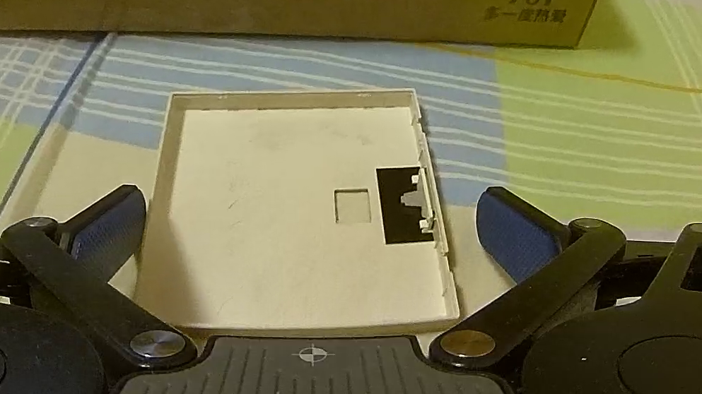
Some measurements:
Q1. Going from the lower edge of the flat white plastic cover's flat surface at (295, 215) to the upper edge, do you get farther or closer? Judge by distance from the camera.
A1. farther

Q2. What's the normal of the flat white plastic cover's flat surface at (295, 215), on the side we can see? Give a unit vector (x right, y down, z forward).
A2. (0.06, -0.53, -0.84)

